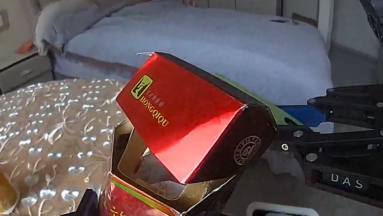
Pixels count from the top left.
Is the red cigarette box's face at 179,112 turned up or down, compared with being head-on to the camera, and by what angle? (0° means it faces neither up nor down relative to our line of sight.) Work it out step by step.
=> Normal (right, down, forward): (-0.43, -0.34, -0.84)
Result: 22 degrees up
